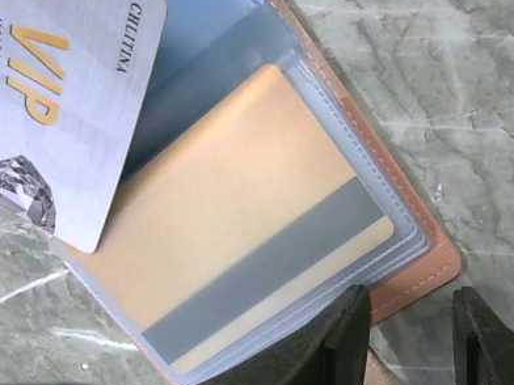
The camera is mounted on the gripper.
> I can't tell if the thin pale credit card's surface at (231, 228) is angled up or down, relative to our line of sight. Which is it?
Down
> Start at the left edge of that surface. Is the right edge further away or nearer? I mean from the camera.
Nearer
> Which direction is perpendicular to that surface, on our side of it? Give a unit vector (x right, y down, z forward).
(-0.38, 0.24, -0.89)
